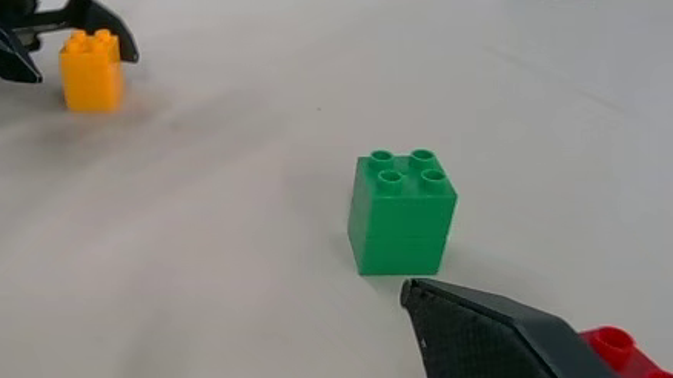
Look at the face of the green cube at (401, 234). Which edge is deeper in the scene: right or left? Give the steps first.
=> Normal (right, down, forward): x=0.12, y=0.47, z=-0.87
Result: the right edge
